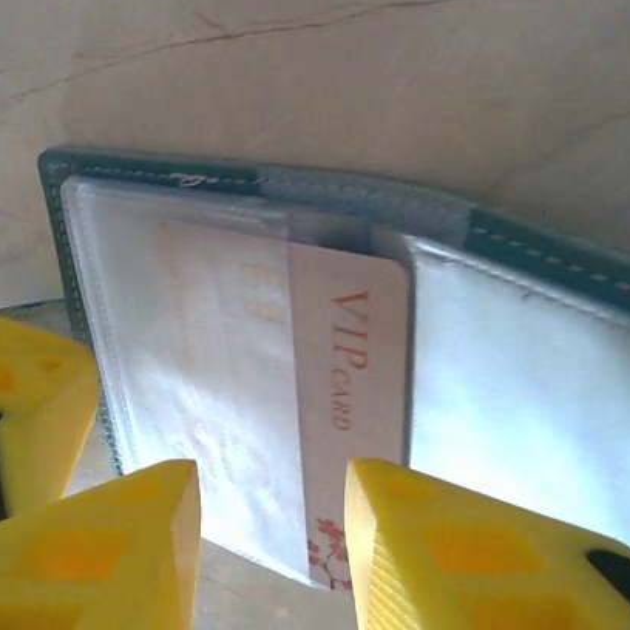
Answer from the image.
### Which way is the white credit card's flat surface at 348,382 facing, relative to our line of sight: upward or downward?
Downward

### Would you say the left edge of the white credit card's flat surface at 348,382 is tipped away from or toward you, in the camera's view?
Away from me

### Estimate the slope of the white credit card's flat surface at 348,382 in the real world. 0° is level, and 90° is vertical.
4°

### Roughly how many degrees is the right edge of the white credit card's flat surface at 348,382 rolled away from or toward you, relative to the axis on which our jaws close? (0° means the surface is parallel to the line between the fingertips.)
Toward me by 26°

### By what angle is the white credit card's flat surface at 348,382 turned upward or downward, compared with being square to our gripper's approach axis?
Upward by 1°

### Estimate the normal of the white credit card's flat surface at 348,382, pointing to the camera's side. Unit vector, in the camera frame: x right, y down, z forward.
[-0.38, 0.46, -0.80]

